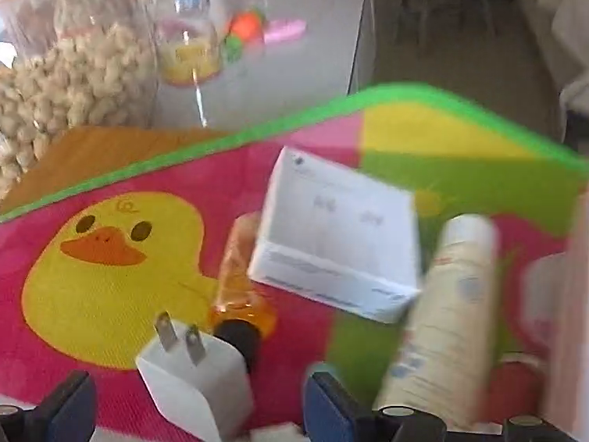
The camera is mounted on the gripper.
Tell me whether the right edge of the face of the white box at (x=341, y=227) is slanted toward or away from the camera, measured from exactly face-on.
Away
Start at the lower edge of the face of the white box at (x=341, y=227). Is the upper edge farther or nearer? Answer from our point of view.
Farther
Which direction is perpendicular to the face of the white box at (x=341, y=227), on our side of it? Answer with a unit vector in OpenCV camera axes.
x=0.32, y=-0.67, z=-0.67
